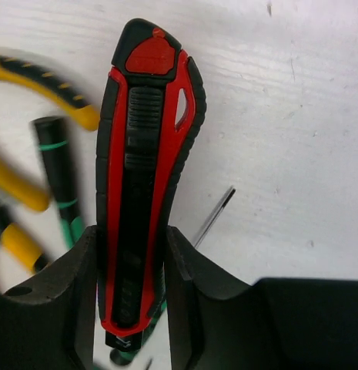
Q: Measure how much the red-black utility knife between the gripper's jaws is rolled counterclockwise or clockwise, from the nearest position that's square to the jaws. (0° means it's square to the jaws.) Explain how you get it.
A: Ends: upper (156,20); lower (122,350)
Axis, lower to upper (right, down, forward): (0.14, -0.93, -0.35)
Fingers: (-0.11, -0.74, 0.66)
Result: 6 deg CW
